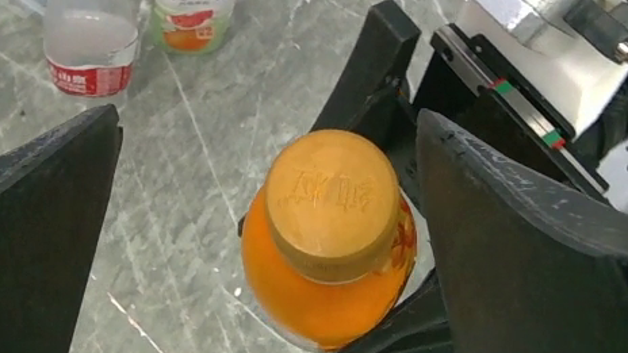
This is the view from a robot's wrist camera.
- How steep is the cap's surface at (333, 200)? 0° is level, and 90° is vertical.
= 26°.
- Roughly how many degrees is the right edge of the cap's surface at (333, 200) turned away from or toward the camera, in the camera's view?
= 6° toward.
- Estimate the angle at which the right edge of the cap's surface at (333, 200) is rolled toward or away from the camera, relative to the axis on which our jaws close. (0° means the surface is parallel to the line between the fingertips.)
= 10° toward.
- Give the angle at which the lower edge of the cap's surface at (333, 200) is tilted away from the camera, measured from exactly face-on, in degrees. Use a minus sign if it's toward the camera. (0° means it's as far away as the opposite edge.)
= -13
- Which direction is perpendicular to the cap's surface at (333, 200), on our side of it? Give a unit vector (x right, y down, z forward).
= (-0.13, -0.27, -0.96)
